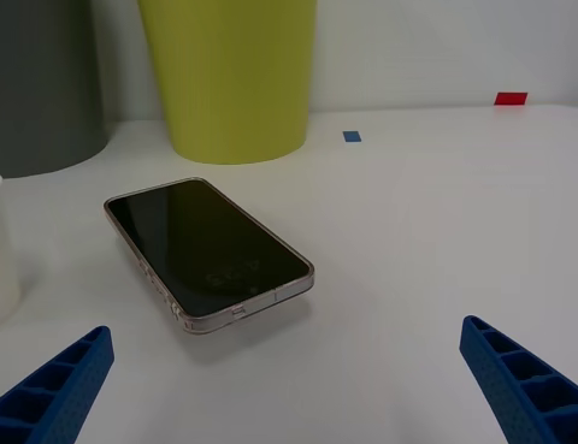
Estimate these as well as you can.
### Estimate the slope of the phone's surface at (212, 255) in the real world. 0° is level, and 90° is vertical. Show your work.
Normal (right, down, forward): [-0.02, -0.87, -0.49]
Up: [-0.02, -0.87, -0.50]
Result: 1°

